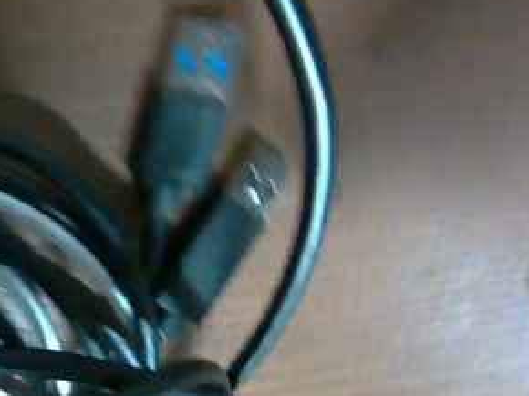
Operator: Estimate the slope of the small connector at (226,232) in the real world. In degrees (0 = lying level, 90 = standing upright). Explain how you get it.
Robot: Ends: lower (177,314); upper (279,144)
Axis, upper to lower (right, down, forward): (-0.46, 0.86, -0.24)
Up: (0.58, 0.29, -0.76)
Result: 9 degrees.
